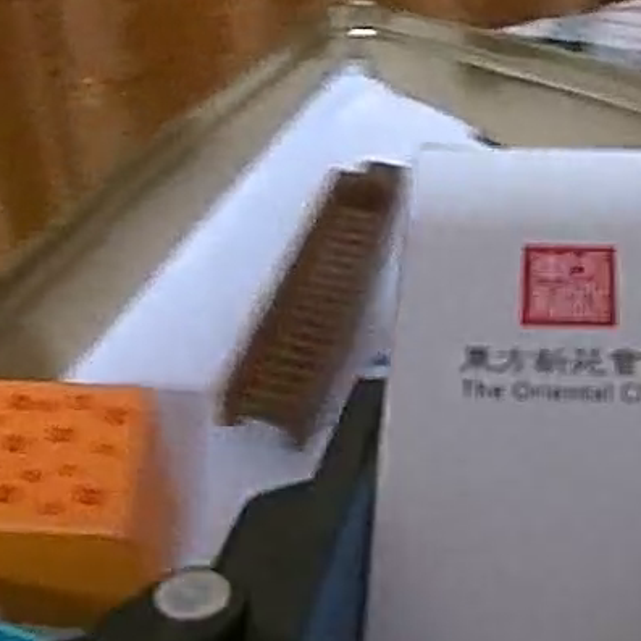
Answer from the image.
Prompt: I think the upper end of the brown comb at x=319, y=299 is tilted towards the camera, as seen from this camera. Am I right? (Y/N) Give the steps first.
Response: Ends: upper x=381, y=159; lower x=260, y=440
Axis, lower to upper (right, down, forward): x=0.30, y=-0.70, z=0.65
Result: N

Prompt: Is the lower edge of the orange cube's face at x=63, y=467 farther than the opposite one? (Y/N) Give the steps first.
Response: Normal (right, down, forward): x=-0.02, y=-0.71, z=-0.71
Result: N

